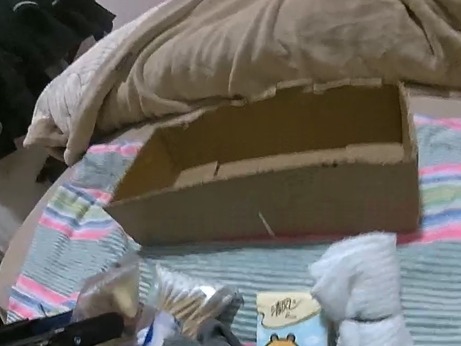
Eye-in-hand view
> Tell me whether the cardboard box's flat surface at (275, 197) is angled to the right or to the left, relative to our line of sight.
To the left.
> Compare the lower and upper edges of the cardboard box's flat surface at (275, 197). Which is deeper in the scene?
The lower edge.
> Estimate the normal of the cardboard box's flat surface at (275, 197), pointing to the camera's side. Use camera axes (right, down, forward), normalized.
(-0.25, 0.68, -0.69)
